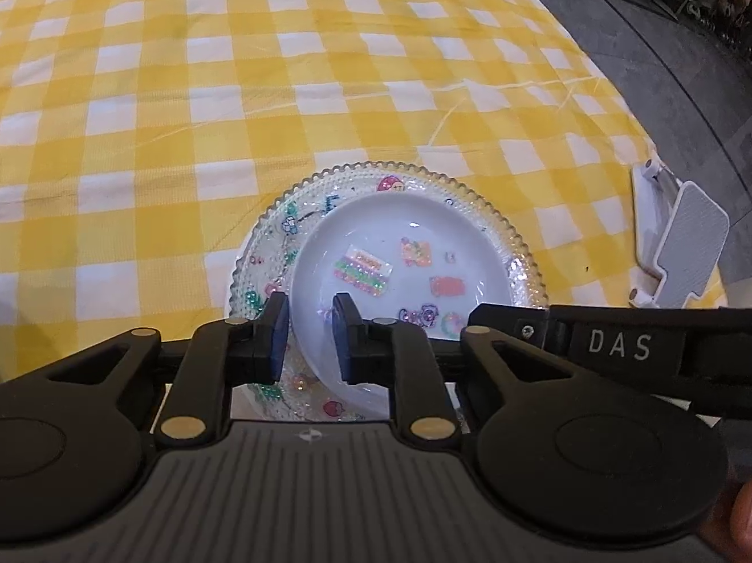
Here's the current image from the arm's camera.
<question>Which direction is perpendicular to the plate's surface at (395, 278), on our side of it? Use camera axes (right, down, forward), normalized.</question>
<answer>(0.28, -0.31, -0.91)</answer>
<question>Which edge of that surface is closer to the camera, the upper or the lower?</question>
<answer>lower</answer>
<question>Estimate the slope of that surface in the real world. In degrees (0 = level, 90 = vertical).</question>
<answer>4 degrees</answer>
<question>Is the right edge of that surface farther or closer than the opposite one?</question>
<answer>farther</answer>
